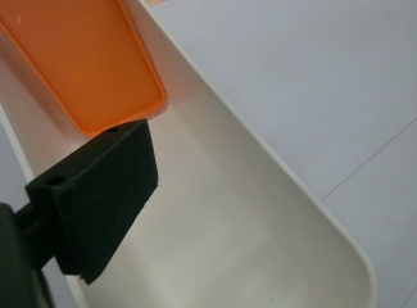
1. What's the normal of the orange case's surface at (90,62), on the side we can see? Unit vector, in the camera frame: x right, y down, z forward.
[0.36, 0.39, -0.85]
